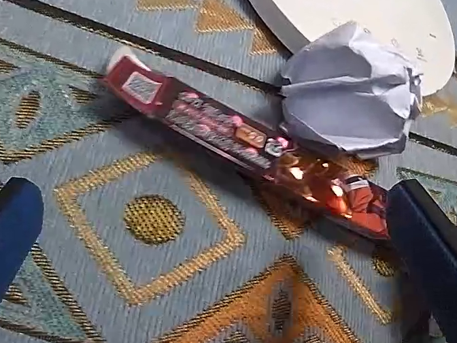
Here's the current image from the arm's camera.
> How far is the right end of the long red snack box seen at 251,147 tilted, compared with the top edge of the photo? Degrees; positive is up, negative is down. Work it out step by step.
Ends: right 395,225; left 109,63
Result: -29
